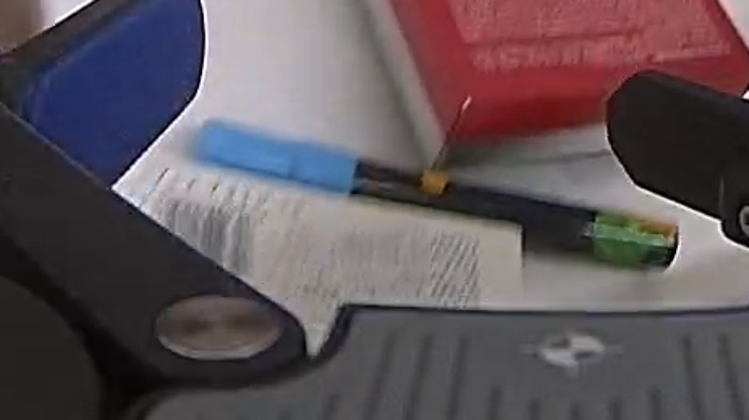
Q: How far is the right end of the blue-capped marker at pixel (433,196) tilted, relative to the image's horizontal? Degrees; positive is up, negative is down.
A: -14
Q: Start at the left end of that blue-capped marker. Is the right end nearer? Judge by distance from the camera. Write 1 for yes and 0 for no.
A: 0
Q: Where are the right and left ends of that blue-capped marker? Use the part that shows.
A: (678,247) and (192,129)
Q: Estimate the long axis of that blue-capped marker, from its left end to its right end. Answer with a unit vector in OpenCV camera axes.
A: x=0.95, y=0.23, z=0.21
